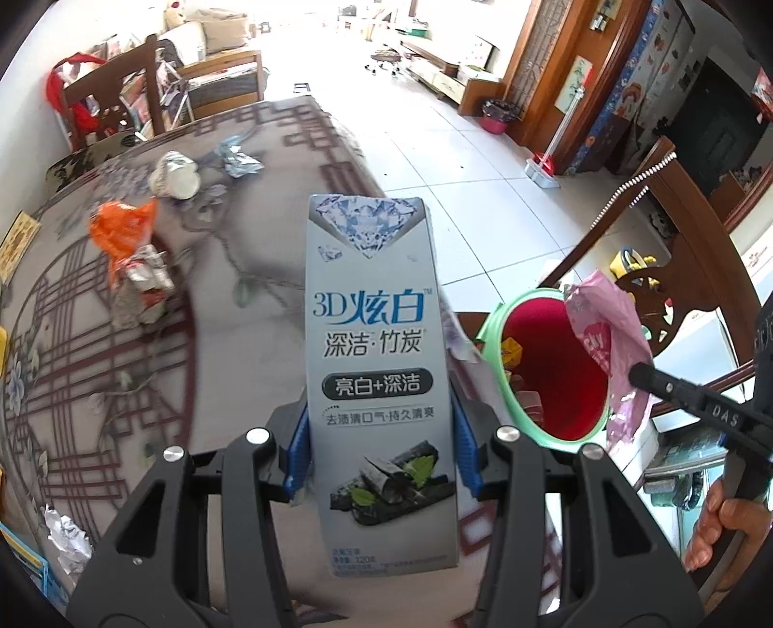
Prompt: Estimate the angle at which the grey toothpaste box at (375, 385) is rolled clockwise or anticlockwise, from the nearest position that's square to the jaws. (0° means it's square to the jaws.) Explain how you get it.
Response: Ends: upper (365, 191); lower (388, 575)
Axis, lower to upper (right, down, forward): [-0.06, -0.96, 0.26]
Fingers: [-0.02, -0.30, 0.95]
Result: 4° anticlockwise.

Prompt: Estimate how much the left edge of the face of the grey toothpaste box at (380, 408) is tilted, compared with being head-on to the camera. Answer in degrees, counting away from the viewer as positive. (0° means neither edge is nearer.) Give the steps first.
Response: Normal (right, down, forward): [0.12, -0.27, -0.95]
Result: -6

